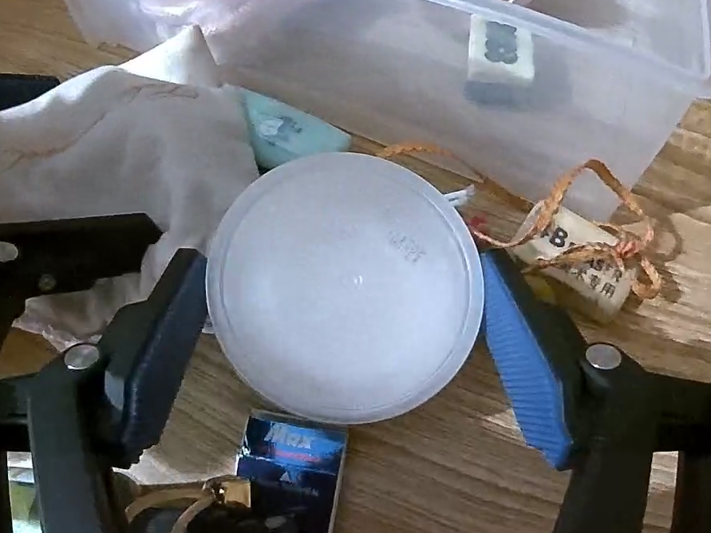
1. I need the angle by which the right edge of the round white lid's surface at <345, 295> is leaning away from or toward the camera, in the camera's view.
away from the camera by 1 degree
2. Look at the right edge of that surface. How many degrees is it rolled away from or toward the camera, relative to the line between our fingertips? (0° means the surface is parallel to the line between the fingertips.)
0 degrees
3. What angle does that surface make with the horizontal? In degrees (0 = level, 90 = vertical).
12 degrees
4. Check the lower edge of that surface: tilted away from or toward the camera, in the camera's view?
toward the camera
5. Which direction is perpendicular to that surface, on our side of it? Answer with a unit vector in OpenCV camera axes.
[0.03, -0.22, -0.98]
